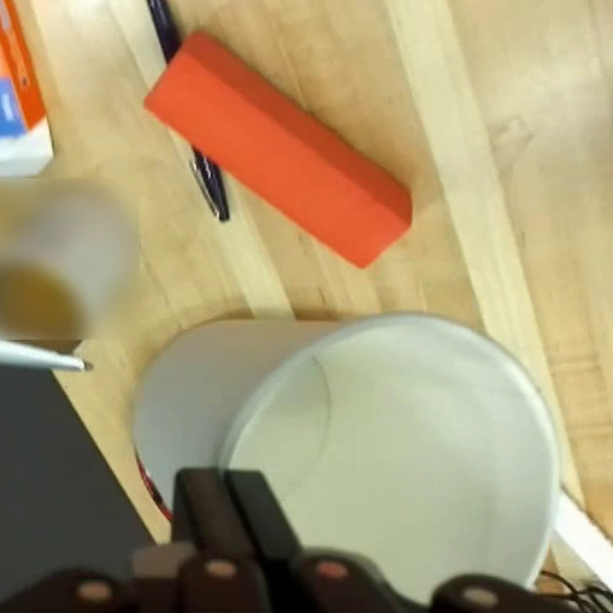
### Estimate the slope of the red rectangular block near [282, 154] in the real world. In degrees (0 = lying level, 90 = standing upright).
3 degrees

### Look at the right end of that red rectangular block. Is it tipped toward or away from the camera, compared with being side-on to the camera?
Away from the camera

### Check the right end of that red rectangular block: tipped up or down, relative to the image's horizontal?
Down

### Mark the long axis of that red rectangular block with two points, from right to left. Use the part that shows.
[394, 244] and [170, 62]

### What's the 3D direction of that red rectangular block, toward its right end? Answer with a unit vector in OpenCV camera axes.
[0.74, 0.60, 0.29]

